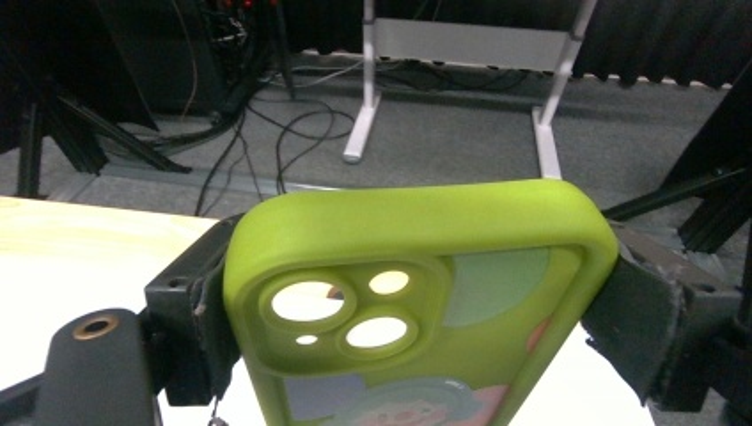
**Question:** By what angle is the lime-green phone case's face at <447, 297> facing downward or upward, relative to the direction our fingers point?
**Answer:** 20 degrees down

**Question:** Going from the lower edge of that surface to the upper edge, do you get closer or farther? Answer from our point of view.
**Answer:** Closer

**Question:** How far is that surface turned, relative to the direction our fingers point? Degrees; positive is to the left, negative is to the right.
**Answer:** -8

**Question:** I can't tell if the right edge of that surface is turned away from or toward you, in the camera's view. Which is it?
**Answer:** Away

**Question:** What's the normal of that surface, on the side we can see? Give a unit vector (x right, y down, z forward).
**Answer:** (0.14, 0.61, -0.78)

